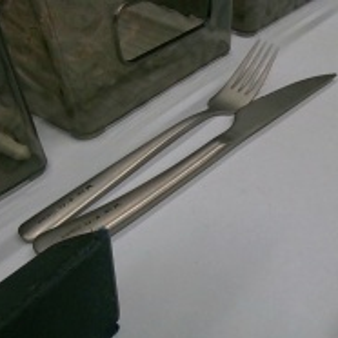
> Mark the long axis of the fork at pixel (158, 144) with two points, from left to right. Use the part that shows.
(21, 236) and (284, 61)
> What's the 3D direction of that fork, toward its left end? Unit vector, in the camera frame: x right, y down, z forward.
[-0.68, 0.52, -0.52]
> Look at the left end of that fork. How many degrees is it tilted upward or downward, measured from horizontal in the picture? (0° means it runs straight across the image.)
down by 34°
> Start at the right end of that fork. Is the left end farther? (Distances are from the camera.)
no
